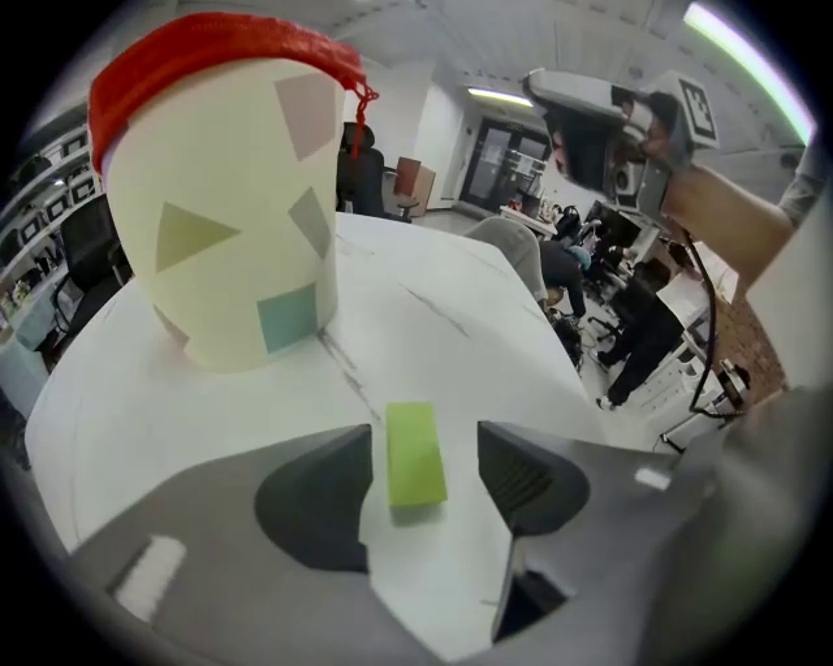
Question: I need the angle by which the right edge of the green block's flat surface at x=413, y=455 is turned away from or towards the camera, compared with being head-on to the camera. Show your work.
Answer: Normal (right, down, forward): [0.12, -0.68, -0.72]
Result: Away by 6°

